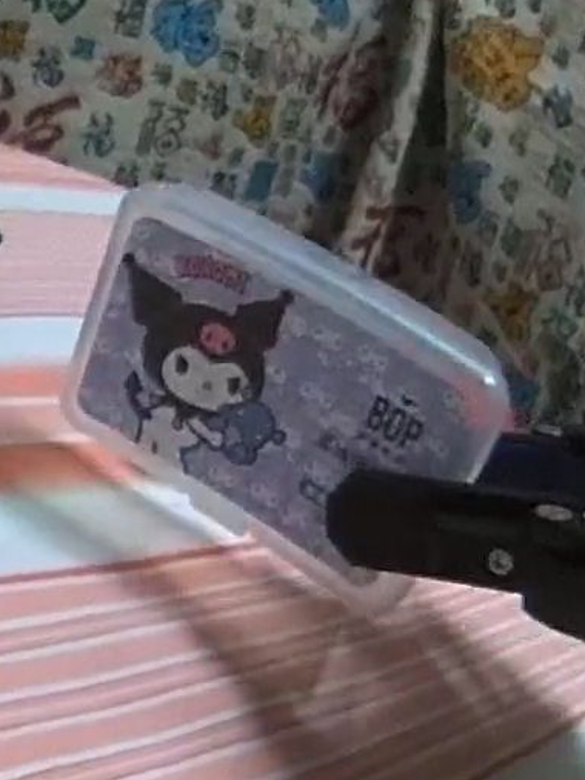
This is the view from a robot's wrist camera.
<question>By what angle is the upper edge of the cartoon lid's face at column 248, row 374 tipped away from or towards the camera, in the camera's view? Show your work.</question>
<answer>Normal (right, down, forward): [-0.37, 0.35, -0.86]
Result: towards the camera by 22°</answer>
